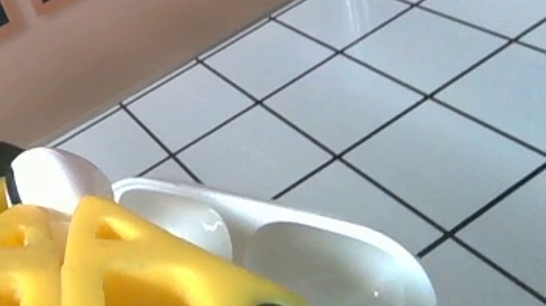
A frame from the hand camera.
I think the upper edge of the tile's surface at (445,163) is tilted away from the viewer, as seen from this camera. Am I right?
Yes.
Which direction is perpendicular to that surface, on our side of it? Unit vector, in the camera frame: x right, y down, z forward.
x=-0.15, y=-0.70, z=-0.70
